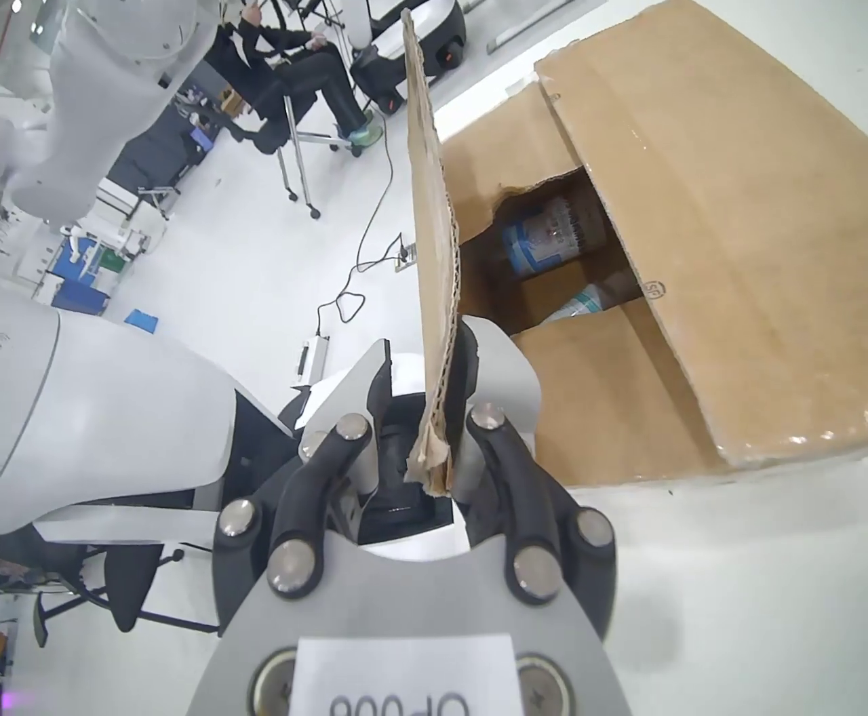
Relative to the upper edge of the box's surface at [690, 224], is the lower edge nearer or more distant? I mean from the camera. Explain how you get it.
Normal (right, down, forward): [-0.48, -0.35, -0.80]
Result: Nearer
